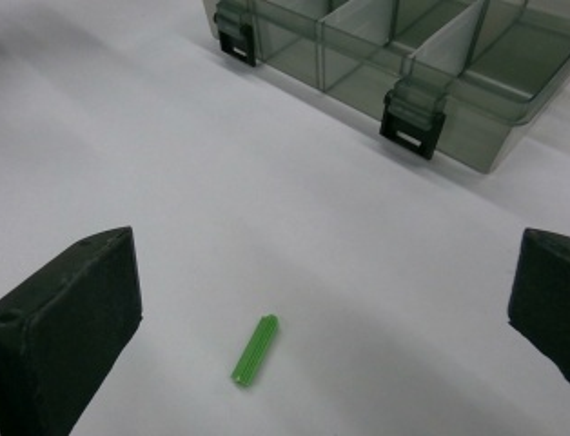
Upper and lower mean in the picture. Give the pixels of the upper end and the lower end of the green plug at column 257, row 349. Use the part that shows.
column 274, row 315 and column 238, row 386
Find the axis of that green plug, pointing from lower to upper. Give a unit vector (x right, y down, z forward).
(0.44, -0.76, 0.47)
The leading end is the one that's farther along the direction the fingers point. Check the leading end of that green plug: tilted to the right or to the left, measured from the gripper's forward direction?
right
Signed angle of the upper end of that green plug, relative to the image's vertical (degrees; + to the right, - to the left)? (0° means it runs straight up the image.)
27
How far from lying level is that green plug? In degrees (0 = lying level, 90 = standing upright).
0°
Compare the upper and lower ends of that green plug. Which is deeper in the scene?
upper
